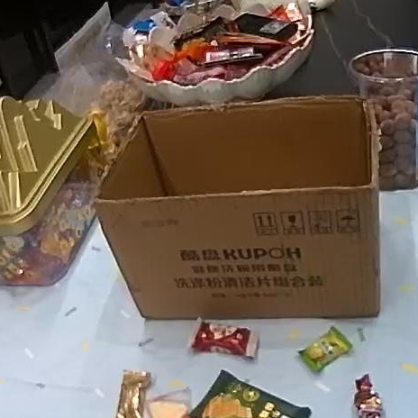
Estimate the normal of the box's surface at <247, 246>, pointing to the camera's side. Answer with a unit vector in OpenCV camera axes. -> x=-0.20, y=0.65, z=-0.74
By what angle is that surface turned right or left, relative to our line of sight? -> left by 12°
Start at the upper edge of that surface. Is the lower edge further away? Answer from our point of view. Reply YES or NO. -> YES
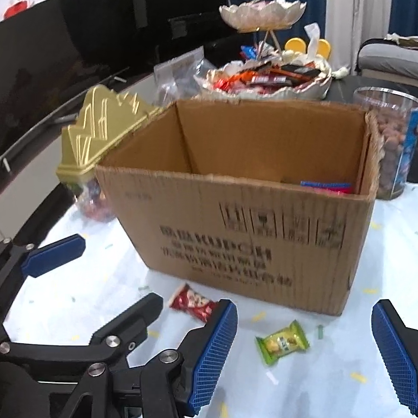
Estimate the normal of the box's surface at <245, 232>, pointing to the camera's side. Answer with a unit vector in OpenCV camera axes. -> x=-0.45, y=0.67, z=-0.60
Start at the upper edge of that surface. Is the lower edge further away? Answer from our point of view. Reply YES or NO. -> YES
